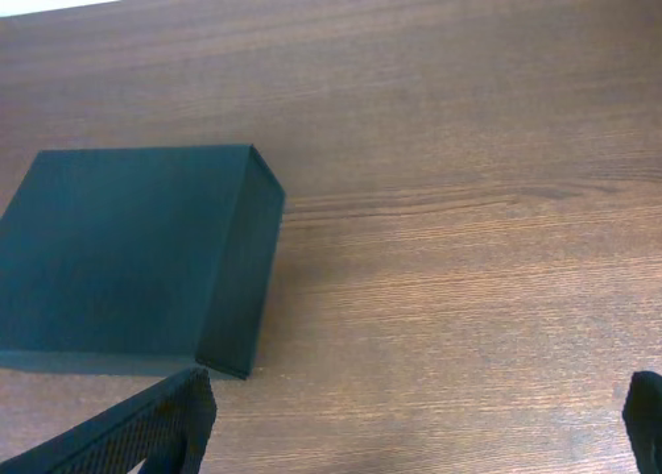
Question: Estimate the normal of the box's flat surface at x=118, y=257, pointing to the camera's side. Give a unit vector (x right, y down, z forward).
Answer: [-0.26, -0.44, -0.86]

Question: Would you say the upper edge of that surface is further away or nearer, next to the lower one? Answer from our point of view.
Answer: further away

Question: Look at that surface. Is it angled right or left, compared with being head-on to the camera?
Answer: left

